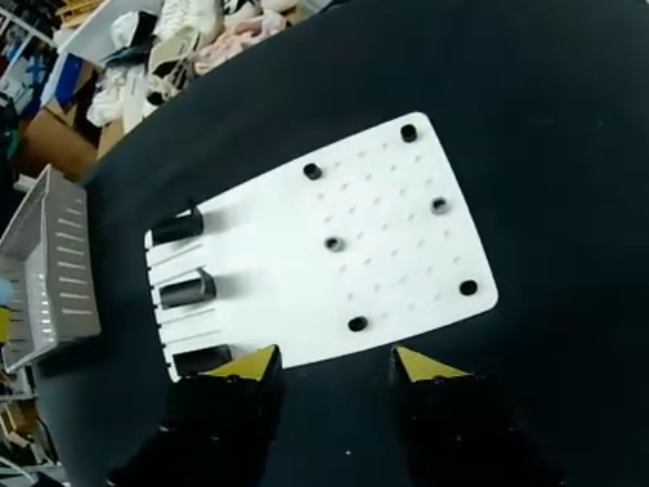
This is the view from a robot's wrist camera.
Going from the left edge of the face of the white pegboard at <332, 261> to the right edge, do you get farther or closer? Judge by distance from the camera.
Closer
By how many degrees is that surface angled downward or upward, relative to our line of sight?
Up by 5 deg
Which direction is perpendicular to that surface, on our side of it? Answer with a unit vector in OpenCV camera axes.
x=-0.32, y=-0.13, z=-0.94
